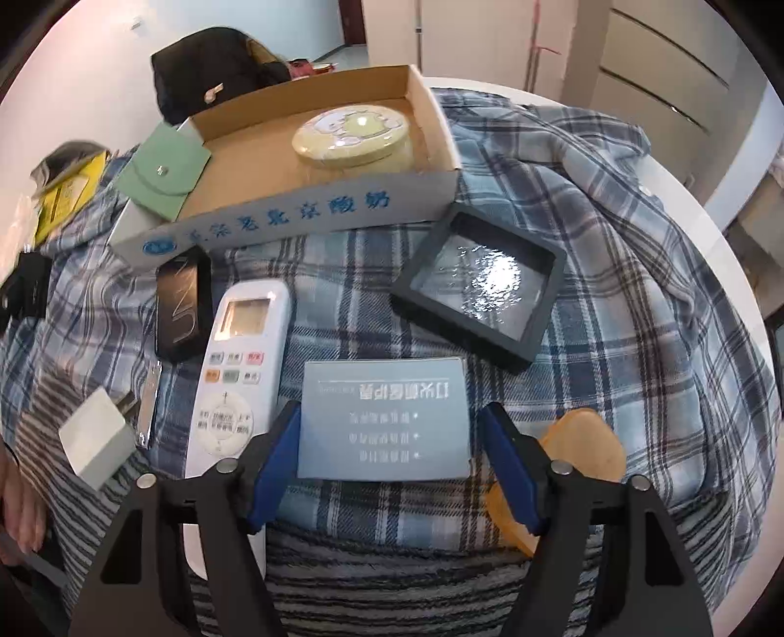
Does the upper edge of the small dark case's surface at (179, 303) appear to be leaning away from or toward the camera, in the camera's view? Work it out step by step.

Normal (right, down, forward): x=-0.05, y=-0.45, z=-0.89
Result: Away from the camera.

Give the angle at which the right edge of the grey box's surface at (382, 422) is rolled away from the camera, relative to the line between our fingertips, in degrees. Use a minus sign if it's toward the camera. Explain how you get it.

Normal (right, down, forward): x=-0.08, y=-0.47, z=-0.88
Line between the fingertips: x=1.00, y=0.00, z=0.01
Result: -5

